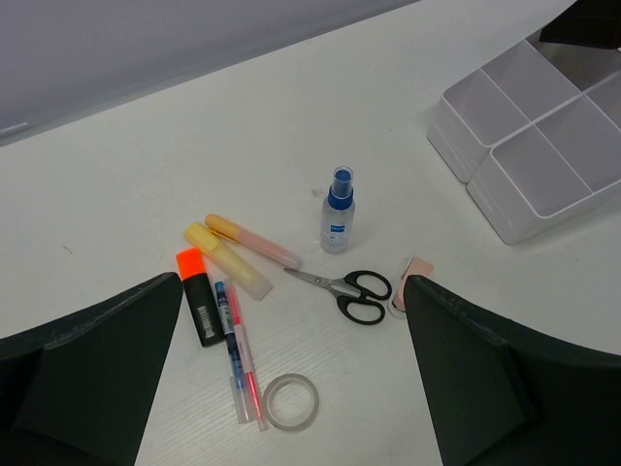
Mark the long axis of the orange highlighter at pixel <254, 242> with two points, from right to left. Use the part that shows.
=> <301, 265> and <206, 218>
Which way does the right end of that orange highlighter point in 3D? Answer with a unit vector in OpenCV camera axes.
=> [0.89, 0.43, -0.11]
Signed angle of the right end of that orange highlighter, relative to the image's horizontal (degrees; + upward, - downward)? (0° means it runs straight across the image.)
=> -26
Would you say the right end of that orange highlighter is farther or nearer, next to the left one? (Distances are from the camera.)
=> nearer
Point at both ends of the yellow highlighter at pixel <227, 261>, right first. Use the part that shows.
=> <265, 295> and <189, 226>
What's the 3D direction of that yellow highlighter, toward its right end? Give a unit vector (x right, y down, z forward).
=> [0.75, 0.64, -0.15]
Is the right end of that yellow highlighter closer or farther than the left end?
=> closer
